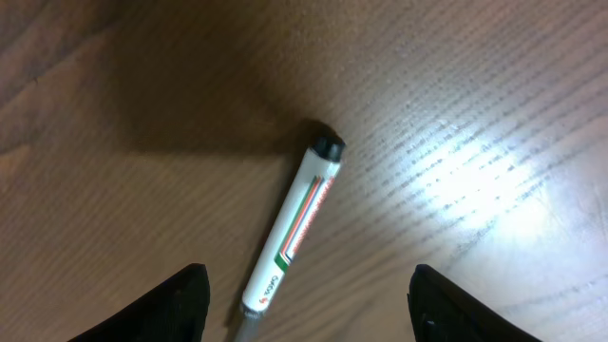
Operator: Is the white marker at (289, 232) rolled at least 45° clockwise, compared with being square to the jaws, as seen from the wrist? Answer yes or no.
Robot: no
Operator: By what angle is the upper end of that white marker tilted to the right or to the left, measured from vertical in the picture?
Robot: right by 26°
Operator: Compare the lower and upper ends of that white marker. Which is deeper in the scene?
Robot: lower
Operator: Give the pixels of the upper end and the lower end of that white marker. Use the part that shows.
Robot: (335, 136) and (236, 341)
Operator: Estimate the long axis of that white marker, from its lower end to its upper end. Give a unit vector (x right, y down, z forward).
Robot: (0.39, -0.85, -0.36)
